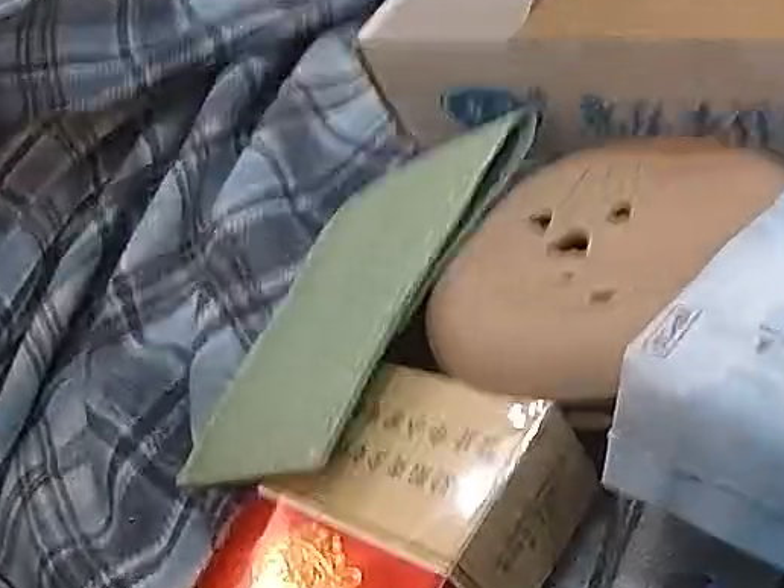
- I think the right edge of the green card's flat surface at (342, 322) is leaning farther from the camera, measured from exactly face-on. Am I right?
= no
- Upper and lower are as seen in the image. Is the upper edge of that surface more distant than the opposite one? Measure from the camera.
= yes
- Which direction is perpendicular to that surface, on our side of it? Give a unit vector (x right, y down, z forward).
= (-0.68, -0.65, -0.35)
